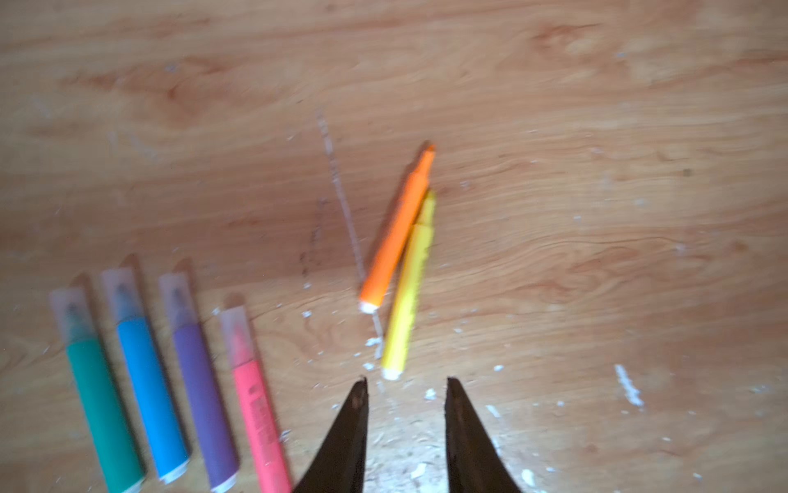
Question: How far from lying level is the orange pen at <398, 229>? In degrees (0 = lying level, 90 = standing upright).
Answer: 1°

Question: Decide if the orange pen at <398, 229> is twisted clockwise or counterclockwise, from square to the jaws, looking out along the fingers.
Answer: CW

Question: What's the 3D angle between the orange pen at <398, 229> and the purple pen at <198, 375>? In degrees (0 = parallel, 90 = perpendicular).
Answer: 46°

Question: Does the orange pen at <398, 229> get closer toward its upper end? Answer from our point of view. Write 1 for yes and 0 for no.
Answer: 0

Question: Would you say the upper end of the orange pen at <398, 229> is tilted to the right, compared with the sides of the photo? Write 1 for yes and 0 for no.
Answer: 1

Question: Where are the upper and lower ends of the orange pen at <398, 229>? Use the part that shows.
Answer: <432, 145> and <365, 313>

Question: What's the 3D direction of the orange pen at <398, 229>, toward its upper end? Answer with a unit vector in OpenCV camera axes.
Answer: x=0.39, y=-0.91, z=0.12

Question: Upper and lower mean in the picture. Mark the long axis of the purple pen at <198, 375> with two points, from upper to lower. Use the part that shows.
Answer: <170, 273> and <229, 489>

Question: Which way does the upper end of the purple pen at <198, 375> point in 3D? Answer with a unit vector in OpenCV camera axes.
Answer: x=-0.39, y=-0.91, z=0.13

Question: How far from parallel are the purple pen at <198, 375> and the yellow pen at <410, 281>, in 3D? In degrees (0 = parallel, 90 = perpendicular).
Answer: 38°

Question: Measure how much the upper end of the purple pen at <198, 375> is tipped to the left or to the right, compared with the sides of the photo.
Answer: 15° left

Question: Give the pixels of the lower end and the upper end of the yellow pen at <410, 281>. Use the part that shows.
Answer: <388, 379> and <431, 190>

